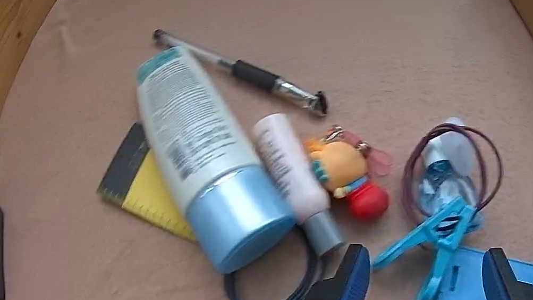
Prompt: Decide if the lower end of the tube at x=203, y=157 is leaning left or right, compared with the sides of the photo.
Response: Right

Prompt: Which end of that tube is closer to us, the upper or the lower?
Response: The lower end

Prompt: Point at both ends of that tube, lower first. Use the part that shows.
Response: x=259, y=256 and x=161, y=52

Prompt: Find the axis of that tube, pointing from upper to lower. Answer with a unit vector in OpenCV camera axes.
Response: x=0.48, y=0.71, z=-0.51

